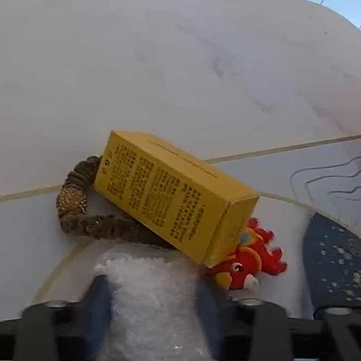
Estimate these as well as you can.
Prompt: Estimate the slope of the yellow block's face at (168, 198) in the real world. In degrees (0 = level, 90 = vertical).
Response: 62 degrees

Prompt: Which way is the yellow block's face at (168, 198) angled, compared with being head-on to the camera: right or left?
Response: Left

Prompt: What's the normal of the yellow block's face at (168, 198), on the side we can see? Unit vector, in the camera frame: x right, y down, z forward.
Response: [-0.53, -0.01, -0.85]

